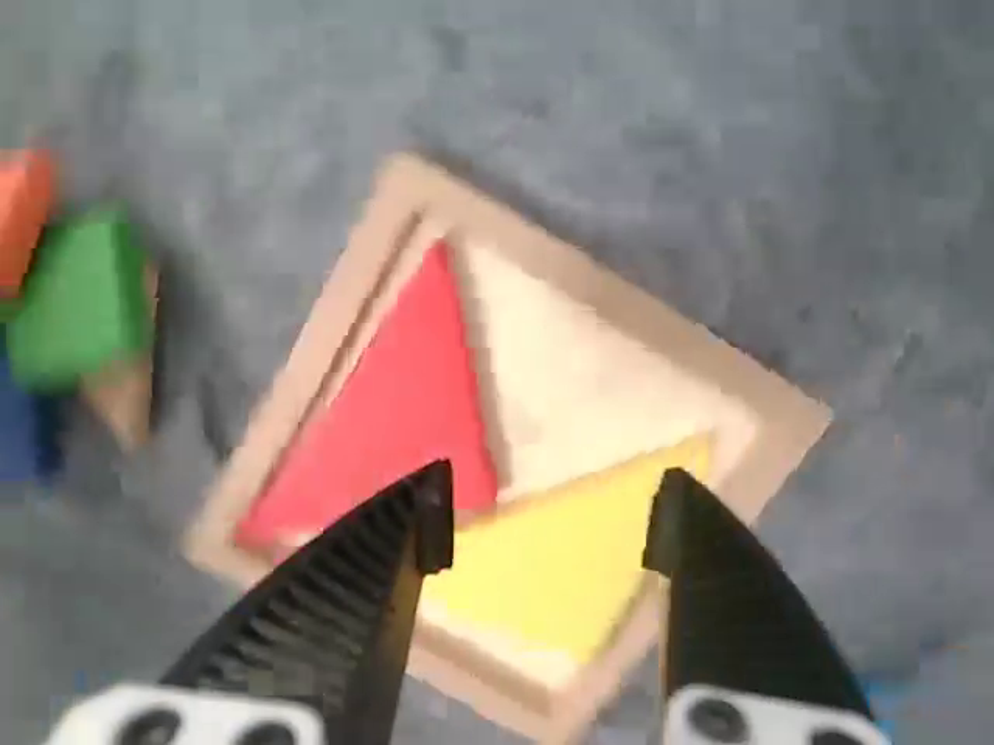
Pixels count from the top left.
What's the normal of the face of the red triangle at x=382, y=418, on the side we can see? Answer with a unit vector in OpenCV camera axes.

(-0.05, 0.25, -0.97)

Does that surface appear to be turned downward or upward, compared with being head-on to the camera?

Downward.

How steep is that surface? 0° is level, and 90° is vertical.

1 degree.

